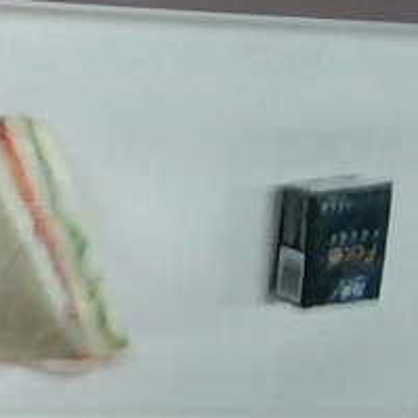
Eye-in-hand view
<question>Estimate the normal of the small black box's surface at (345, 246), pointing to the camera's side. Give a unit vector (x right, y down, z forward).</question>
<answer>[0.53, 0.19, -0.82]</answer>
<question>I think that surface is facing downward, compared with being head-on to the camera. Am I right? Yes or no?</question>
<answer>Yes</answer>
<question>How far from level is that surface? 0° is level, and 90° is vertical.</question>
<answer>2°</answer>
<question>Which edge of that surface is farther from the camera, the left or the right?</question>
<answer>Right</answer>
